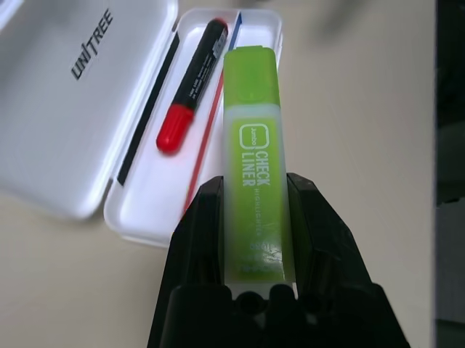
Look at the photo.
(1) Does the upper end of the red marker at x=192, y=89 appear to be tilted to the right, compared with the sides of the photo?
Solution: Yep
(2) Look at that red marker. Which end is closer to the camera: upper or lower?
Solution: The lower end
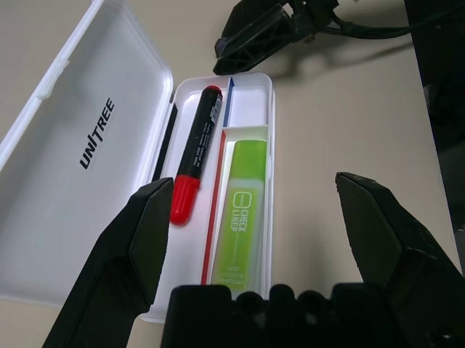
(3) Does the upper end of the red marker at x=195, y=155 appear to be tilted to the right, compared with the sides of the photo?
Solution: Yep
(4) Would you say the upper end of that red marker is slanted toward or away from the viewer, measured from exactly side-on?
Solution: Away from the viewer
